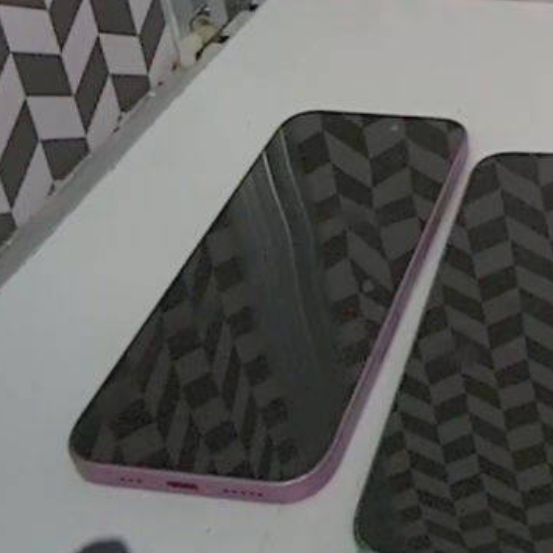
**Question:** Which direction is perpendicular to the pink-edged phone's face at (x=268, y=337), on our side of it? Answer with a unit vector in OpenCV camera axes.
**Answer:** x=-0.22, y=-0.73, z=-0.64

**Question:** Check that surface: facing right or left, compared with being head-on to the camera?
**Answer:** Left

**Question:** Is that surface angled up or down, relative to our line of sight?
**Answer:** Up

